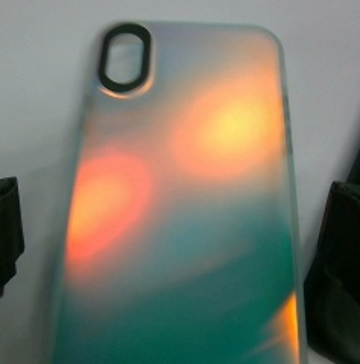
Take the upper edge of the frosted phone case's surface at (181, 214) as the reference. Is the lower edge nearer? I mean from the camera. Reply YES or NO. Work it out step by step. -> Normal (right, down, forward): (0.08, -0.34, -0.94)
Result: YES
